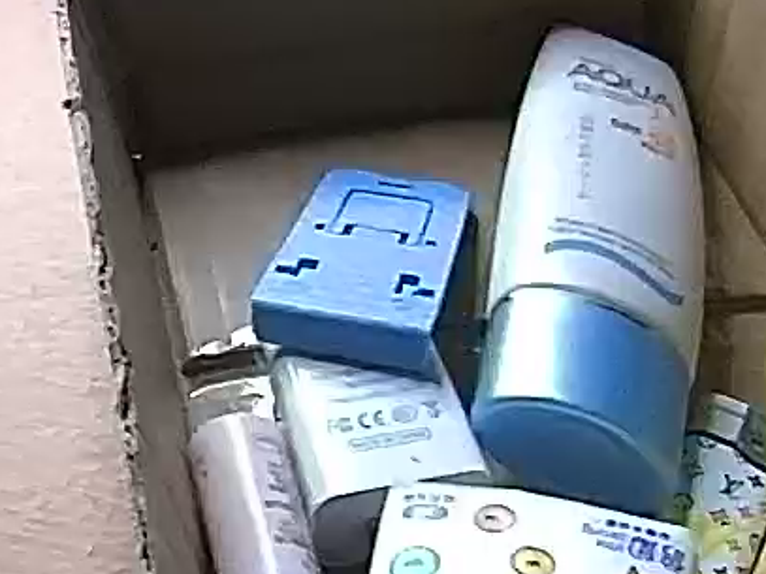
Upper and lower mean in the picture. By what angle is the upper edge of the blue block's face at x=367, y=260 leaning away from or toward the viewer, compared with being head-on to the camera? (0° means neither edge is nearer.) 64 degrees away
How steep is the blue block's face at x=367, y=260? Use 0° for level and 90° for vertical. 18 degrees
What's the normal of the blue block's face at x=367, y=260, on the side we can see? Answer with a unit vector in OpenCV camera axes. (0.06, -0.89, -0.46)
